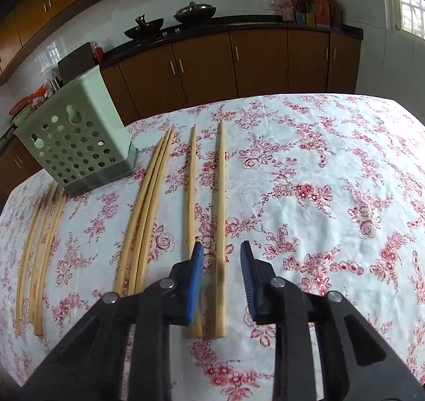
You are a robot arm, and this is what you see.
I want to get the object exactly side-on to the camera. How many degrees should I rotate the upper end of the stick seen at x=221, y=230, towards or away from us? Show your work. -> Ends: upper x=222, y=121; lower x=219, y=337
Axis, lower to upper (right, down, forward): x=0.04, y=-0.81, z=0.59
Result: turn it 39° towards us
